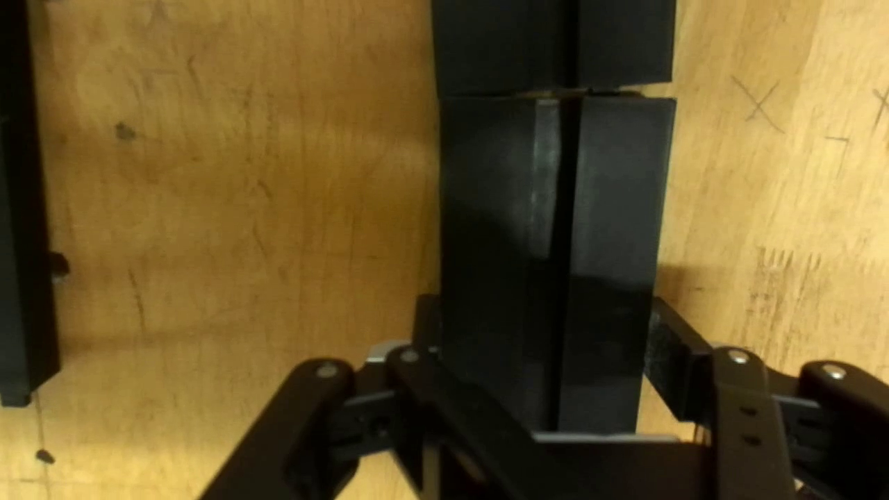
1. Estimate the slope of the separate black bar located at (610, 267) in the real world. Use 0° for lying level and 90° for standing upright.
1°
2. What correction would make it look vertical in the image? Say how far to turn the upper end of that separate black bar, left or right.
Turn it 7° left
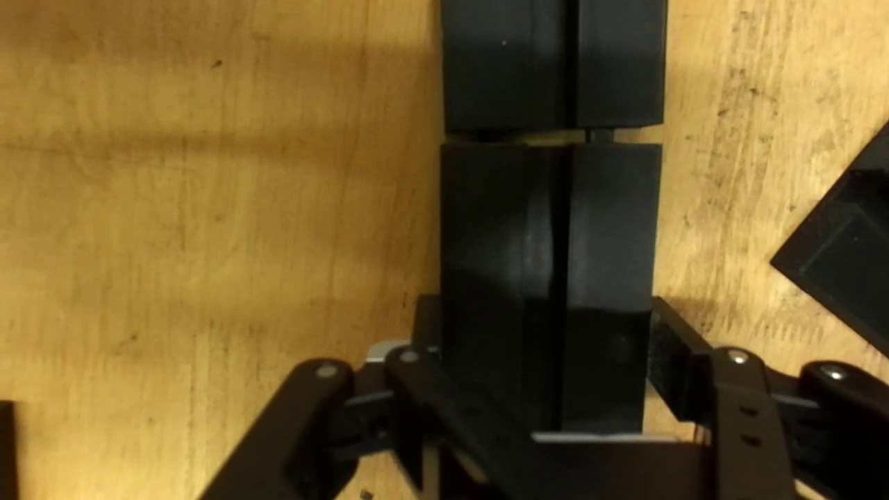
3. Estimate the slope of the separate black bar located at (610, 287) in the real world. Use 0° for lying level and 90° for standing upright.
2°
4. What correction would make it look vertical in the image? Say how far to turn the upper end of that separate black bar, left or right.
Turn it 3° left
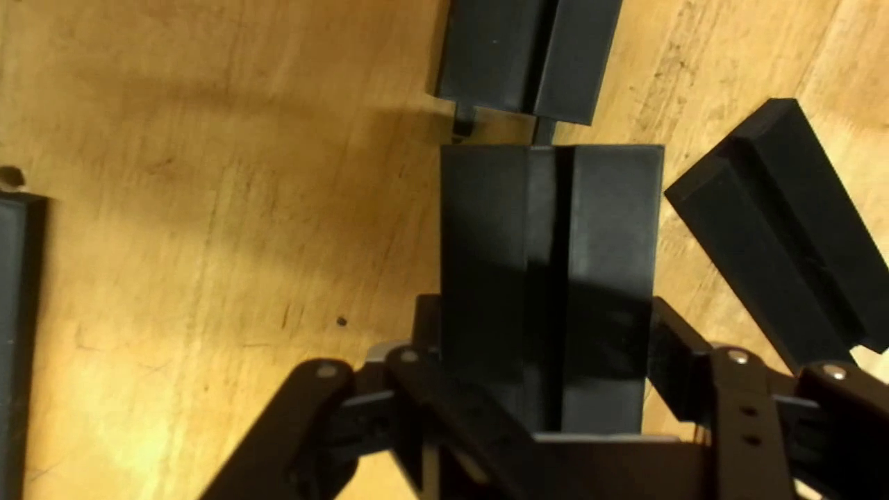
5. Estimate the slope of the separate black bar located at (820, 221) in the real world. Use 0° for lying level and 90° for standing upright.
0°
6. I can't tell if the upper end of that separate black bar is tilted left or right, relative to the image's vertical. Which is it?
Left
